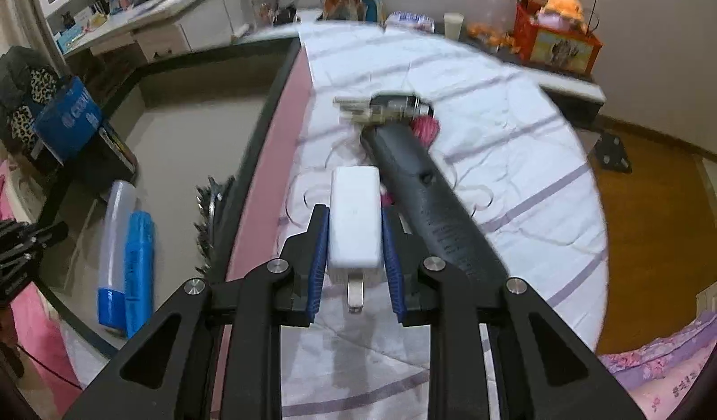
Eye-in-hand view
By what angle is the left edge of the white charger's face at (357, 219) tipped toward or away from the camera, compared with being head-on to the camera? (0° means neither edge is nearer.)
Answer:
0°
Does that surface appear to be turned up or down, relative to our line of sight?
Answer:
Up
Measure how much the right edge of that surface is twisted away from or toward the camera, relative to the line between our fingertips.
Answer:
Toward the camera by 1°
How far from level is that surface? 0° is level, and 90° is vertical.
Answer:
4°
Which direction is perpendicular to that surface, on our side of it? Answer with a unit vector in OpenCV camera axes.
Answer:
x=0.00, y=-0.46, z=-0.89
